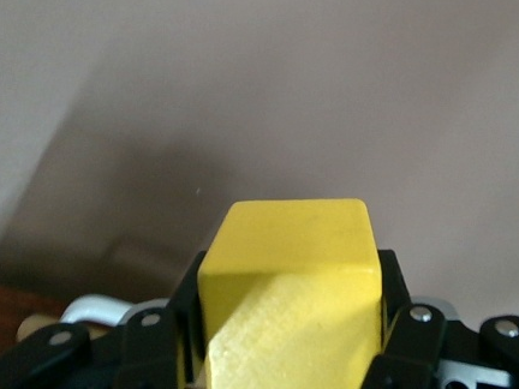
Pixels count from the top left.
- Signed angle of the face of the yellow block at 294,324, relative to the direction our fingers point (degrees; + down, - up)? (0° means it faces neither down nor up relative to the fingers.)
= 2
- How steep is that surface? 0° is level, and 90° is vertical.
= 17 deg
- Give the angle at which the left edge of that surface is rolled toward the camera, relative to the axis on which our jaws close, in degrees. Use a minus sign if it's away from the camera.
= 0
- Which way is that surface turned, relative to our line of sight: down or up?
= down
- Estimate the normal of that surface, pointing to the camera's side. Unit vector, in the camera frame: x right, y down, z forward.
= x=-0.12, y=0.34, z=-0.93
